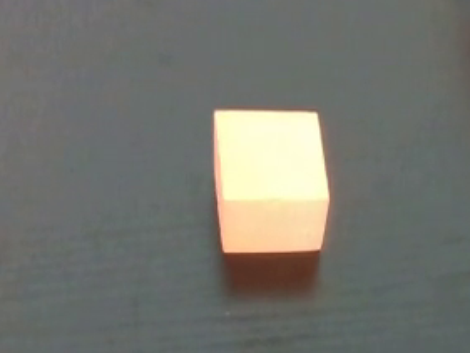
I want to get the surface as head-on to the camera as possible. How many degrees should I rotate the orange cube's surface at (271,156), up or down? Turn it 36 degrees down.
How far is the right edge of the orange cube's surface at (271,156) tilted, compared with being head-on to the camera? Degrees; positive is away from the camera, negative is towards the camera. 3
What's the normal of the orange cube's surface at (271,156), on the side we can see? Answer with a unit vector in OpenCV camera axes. (0.01, -0.57, -0.82)
